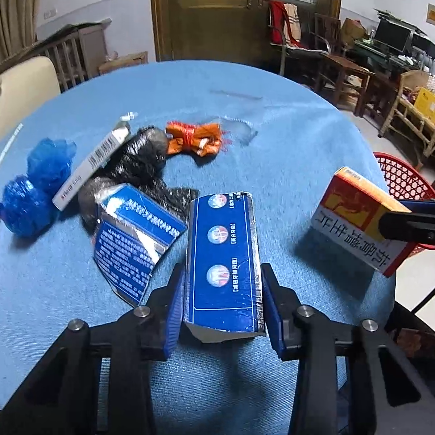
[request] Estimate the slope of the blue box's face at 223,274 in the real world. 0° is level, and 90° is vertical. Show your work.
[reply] Normal (right, down, forward): x=-0.15, y=-0.58, z=-0.80
Up: x=0.00, y=-0.59, z=-0.81
Result: 9 degrees
